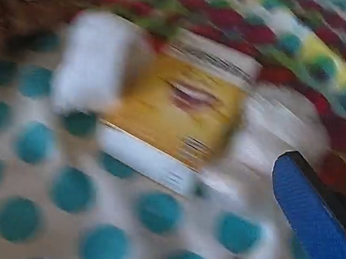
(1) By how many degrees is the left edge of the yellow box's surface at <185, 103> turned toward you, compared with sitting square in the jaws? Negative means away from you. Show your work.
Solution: Normal (right, down, forward): [0.12, -0.57, -0.82]
Line between the fingertips: [0.99, -0.01, 0.13]
Result: 1
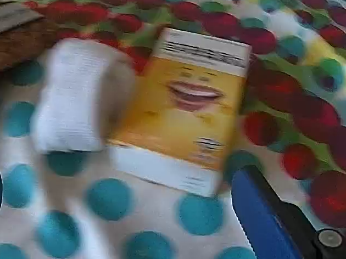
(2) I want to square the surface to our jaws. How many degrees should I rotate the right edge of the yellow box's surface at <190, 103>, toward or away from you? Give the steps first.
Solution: Normal (right, down, forward): [0.04, -0.56, -0.83]
Line between the fingertips: [0.99, -0.01, 0.17]
Result: Turn it 6 deg away from me.
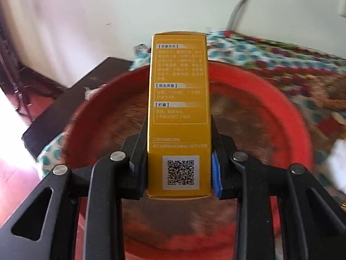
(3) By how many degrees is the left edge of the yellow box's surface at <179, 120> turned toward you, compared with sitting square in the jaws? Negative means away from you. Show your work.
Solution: Normal (right, down, forward): [-0.01, -0.05, -1.00]
Line between the fingertips: [1.00, 0.01, -0.01]
Result: 0
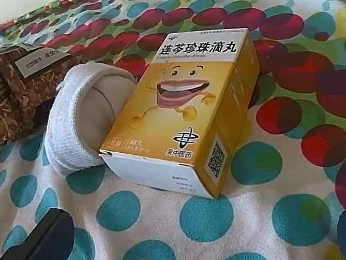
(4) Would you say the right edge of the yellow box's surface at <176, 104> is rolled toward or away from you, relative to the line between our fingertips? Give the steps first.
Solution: Normal (right, down, forward): [-0.38, -0.59, -0.71]
Line between the fingertips: [1.00, 0.00, -0.10]
Result: Toward me.
